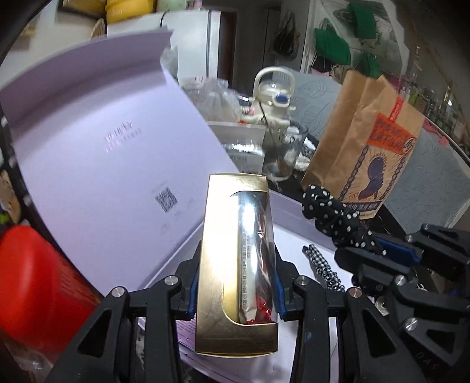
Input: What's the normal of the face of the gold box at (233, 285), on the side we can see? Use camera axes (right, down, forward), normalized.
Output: [0.06, -0.60, -0.80]
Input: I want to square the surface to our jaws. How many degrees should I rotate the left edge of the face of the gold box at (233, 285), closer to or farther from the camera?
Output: Turn it 3 degrees farther from the camera
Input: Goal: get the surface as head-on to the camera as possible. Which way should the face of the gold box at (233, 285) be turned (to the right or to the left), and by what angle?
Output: Turn it 3 degrees left
